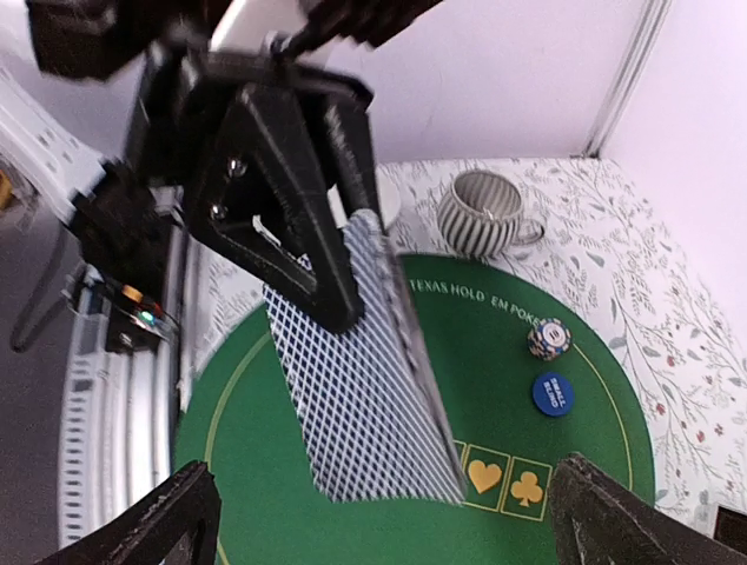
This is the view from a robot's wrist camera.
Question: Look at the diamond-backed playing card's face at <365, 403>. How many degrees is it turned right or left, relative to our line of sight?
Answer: 32 degrees left

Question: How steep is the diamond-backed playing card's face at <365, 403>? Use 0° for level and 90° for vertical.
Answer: 47 degrees

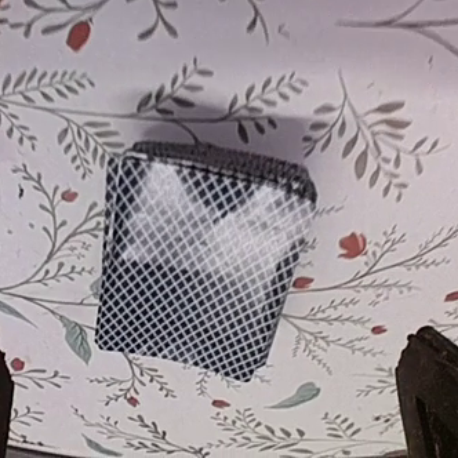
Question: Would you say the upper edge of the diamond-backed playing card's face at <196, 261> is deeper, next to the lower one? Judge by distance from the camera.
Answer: no

